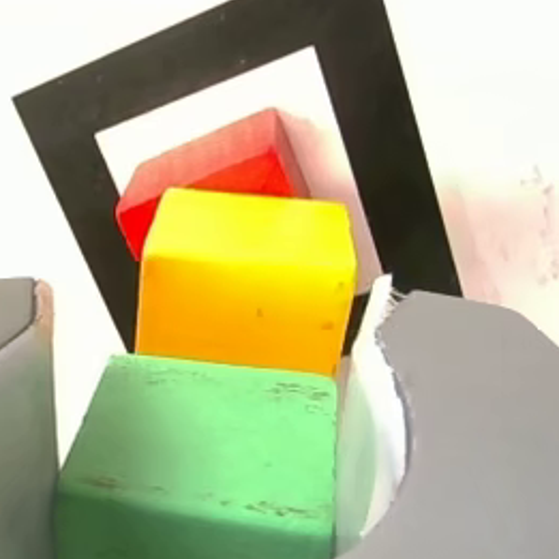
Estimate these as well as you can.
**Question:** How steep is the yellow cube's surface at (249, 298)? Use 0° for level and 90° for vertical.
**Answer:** 7°.

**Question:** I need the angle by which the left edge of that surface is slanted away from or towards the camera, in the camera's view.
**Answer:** Away from the camera by 4°.

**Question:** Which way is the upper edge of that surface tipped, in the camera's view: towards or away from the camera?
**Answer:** Towards the camera.

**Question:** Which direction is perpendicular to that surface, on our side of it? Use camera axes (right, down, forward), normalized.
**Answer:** [-0.03, 0.28, -0.96]

